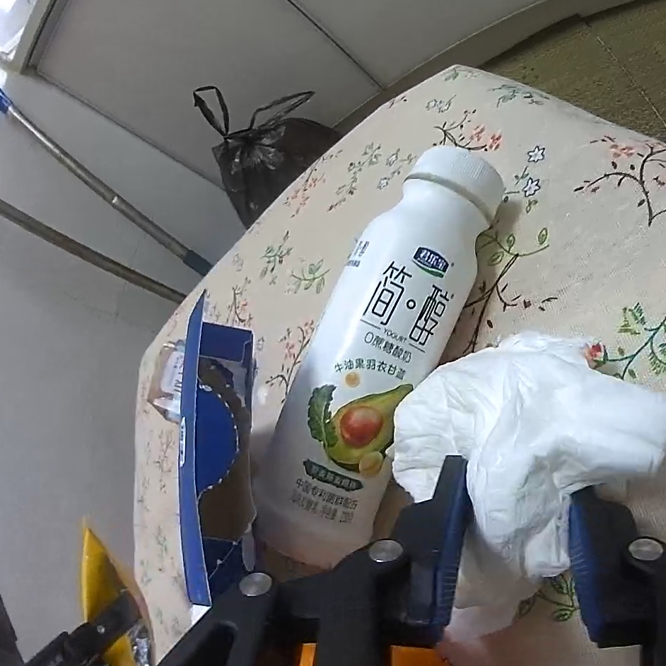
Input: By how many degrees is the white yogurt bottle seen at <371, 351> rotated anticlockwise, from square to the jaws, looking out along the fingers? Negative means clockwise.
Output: -23
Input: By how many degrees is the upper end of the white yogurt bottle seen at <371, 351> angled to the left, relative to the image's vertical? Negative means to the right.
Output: -23
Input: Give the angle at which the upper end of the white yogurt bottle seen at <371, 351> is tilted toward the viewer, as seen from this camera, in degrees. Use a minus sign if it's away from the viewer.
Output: -4
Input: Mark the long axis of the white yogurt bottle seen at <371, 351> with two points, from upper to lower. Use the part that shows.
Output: <470, 152> and <295, 560>
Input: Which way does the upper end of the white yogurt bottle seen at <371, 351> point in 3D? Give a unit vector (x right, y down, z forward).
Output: (0.41, -0.91, 0.06)
